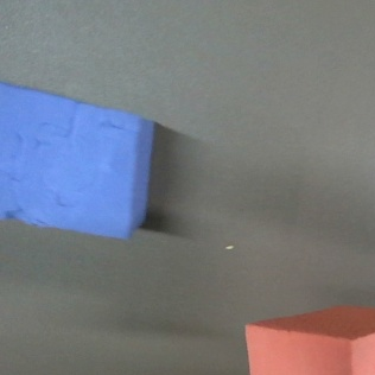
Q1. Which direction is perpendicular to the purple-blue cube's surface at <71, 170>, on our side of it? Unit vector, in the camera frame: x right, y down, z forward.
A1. x=-0.06, y=0.10, z=-0.99

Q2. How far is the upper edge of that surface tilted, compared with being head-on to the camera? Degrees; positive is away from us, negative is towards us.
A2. -5

